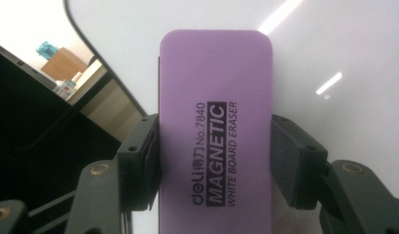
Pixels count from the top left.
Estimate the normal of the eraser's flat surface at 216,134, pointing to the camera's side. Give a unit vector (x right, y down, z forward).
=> [-0.07, 0.02, -1.00]
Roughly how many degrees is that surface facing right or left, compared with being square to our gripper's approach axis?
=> 6 degrees left
